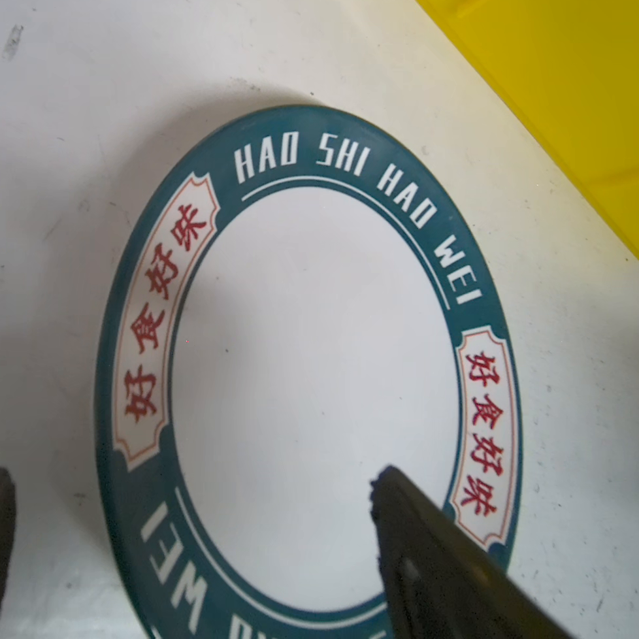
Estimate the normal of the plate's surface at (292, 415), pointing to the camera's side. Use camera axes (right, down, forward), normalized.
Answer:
[0.68, -0.05, -0.73]
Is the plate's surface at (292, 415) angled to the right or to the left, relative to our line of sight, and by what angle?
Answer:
right by 40 degrees
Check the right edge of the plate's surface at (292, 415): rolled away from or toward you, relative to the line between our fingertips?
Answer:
away
